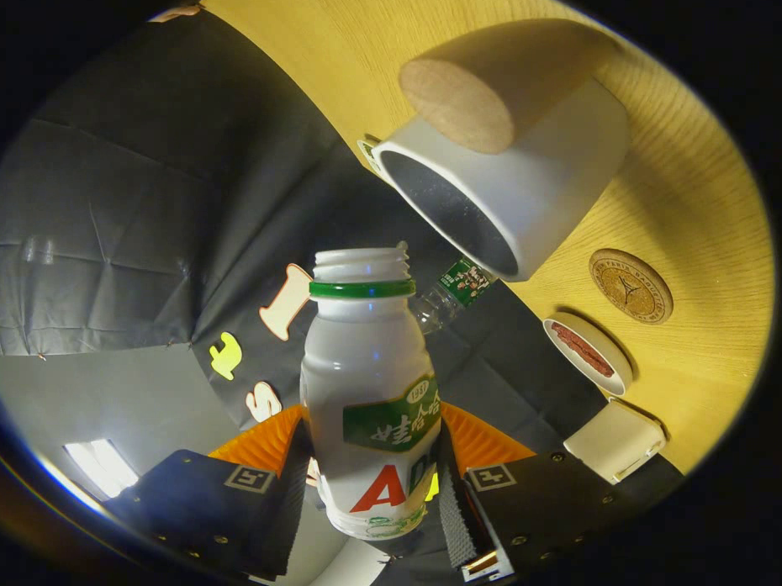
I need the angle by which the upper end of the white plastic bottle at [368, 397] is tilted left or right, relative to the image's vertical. left by 3 deg
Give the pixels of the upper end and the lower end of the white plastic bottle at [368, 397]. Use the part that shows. [362, 248] and [377, 540]
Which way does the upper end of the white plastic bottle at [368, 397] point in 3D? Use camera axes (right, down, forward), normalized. [-0.04, -1.00, 0.07]
